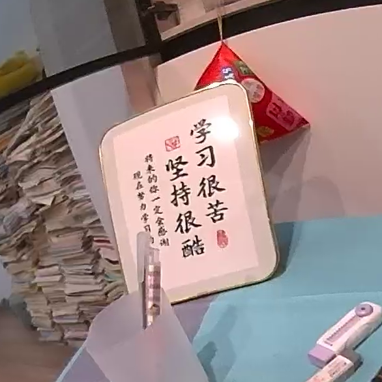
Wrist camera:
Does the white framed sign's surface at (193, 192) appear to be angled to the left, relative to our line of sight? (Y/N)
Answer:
Y
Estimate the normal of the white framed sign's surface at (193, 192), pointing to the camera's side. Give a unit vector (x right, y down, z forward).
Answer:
(-0.36, -0.10, -0.93)
